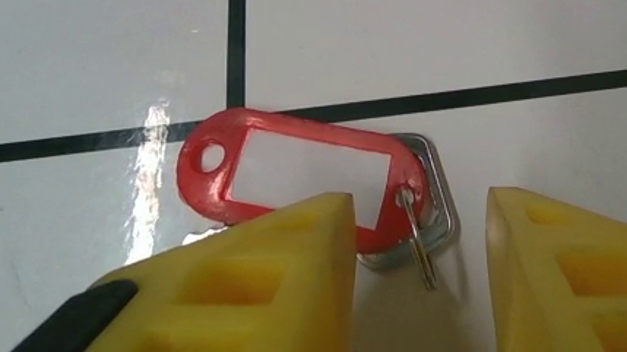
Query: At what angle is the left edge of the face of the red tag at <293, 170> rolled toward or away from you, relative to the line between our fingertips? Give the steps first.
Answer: Normal (right, down, forward): x=-0.16, y=-0.22, z=-0.96
Line between the fingertips: x=0.98, y=0.01, z=-0.17
Result: toward me by 1°
